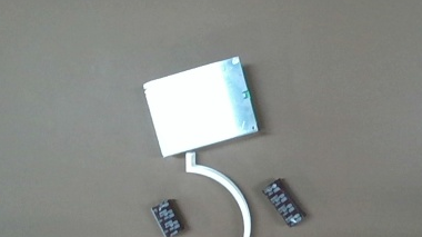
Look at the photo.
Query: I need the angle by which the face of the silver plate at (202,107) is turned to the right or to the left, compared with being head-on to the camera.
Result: 11° to the left
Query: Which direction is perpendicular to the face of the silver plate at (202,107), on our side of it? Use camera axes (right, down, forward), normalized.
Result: (-0.17, -0.05, -0.98)
